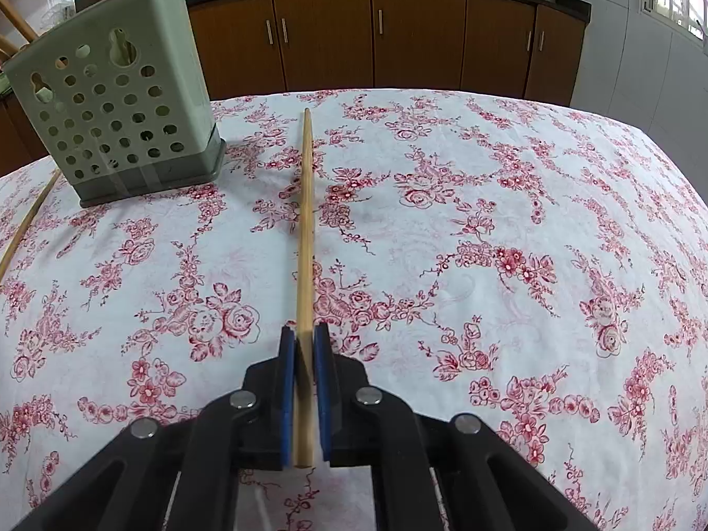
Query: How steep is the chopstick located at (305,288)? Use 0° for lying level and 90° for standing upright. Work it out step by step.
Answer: Ends: upper (308,108); lower (302,467)
Axis, lower to upper (right, down, forward): [-0.08, -0.80, 0.60]
Up: [0.02, -0.62, -0.79]
Result: 1°.
